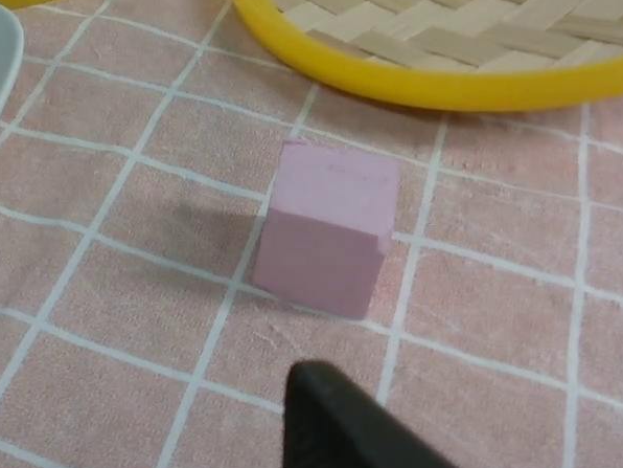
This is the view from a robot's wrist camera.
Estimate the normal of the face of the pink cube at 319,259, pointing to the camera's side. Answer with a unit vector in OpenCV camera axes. [-0.17, 0.64, -0.75]
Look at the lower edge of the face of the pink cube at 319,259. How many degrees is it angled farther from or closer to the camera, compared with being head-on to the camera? 42° farther
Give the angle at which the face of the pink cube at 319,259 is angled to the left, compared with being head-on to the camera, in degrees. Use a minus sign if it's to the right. 13
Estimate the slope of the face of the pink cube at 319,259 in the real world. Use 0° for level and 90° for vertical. 89°
